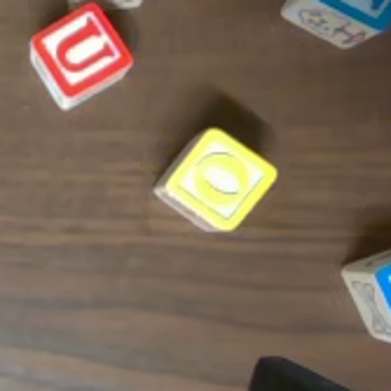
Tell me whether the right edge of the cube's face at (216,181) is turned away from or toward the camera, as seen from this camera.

away

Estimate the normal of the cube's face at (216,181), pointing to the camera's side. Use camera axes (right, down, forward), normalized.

[0.21, -0.03, -0.98]

